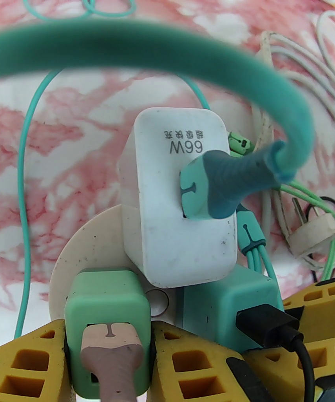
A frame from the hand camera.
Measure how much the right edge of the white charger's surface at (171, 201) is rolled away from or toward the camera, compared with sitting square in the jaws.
0°
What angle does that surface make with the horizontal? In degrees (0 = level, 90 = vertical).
2°
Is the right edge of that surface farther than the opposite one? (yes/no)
Yes
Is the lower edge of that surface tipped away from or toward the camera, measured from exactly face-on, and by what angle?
Toward by 4°
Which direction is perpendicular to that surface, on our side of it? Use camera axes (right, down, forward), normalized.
(0.26, -0.07, -0.96)
